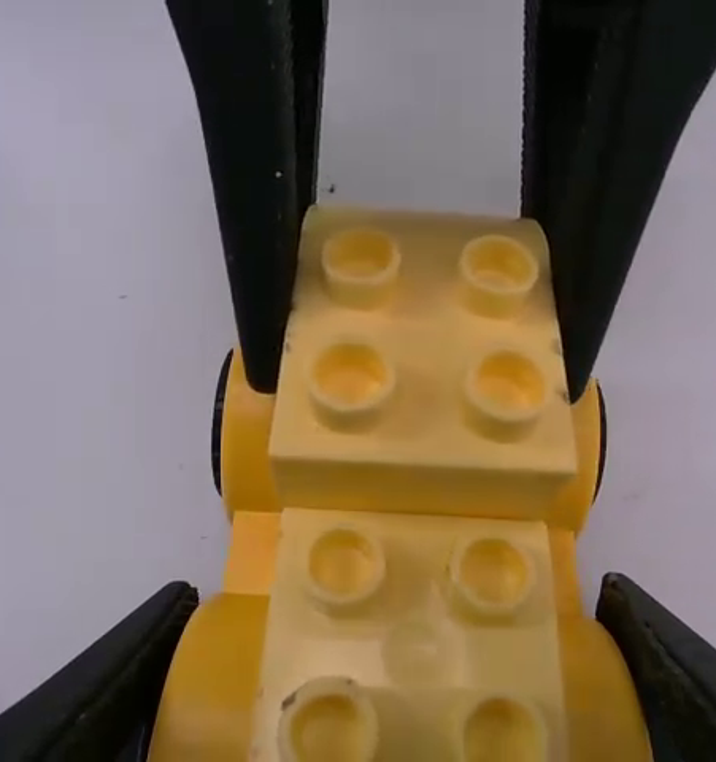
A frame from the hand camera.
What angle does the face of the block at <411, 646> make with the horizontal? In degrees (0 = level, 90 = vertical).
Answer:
3°
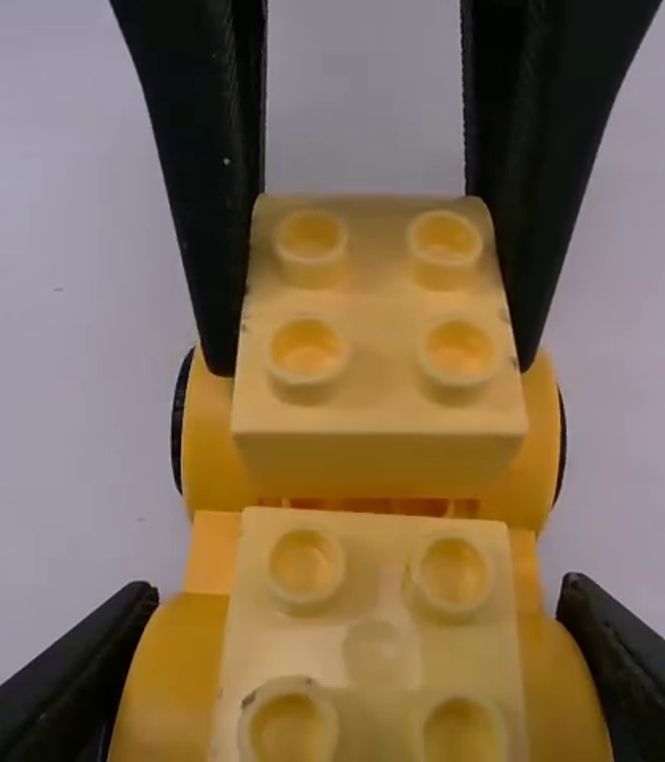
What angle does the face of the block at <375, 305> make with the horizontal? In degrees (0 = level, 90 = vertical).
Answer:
7°
